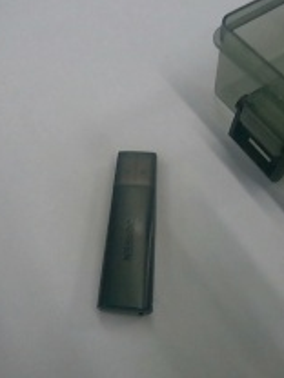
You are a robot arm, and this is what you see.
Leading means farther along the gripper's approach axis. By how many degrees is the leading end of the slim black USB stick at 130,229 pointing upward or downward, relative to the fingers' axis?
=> upward by 43°
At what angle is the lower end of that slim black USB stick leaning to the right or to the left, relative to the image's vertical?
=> to the left by 4°
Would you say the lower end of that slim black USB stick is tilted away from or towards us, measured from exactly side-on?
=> towards us
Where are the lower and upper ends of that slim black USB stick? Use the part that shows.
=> 125,312 and 135,152
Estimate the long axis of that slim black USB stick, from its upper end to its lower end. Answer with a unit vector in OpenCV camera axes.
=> (-0.05, 0.90, -0.43)
